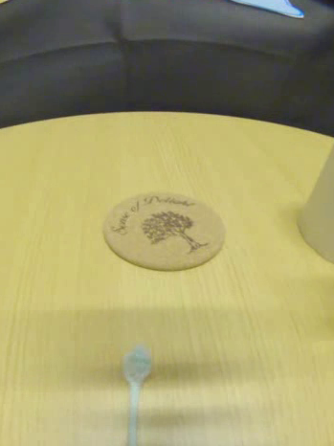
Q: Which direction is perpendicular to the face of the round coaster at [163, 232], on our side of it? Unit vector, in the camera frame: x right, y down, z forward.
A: x=0.05, y=-0.74, z=-0.67
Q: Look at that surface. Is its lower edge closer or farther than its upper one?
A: closer
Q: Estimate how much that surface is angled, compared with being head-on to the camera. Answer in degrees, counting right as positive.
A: 4
